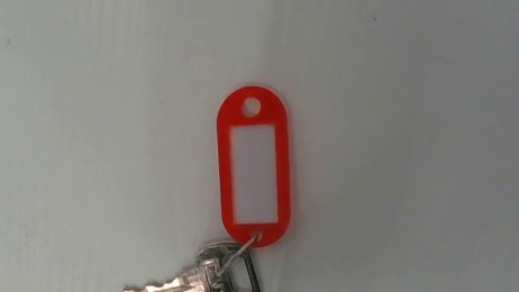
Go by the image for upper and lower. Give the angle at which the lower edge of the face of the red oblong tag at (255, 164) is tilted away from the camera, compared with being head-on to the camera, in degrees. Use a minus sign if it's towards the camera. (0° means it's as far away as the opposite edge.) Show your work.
Normal (right, down, forward): [-0.21, -0.05, -0.98]
Result: -1
